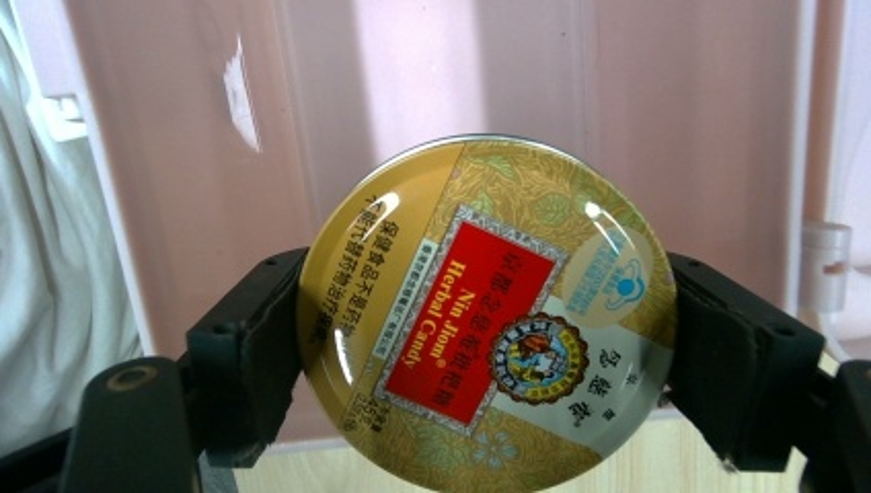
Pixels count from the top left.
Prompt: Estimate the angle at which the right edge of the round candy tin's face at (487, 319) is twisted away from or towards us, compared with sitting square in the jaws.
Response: 3° towards.

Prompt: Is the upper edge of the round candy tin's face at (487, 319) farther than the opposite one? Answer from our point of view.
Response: No.

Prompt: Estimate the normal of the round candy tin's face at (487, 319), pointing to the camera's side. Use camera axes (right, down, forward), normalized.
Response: (-0.05, 0.19, -0.98)

